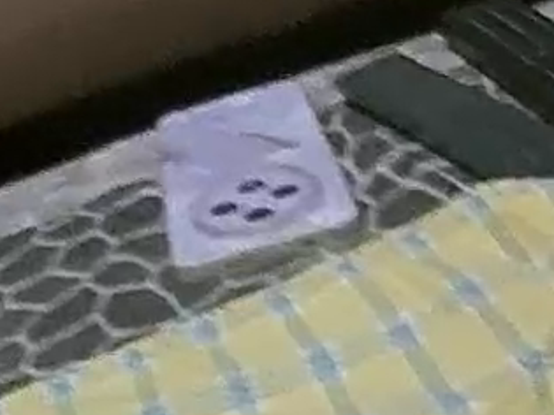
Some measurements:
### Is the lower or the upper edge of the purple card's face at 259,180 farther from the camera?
upper

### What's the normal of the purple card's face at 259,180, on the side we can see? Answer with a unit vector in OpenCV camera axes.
[-0.27, -0.84, -0.47]

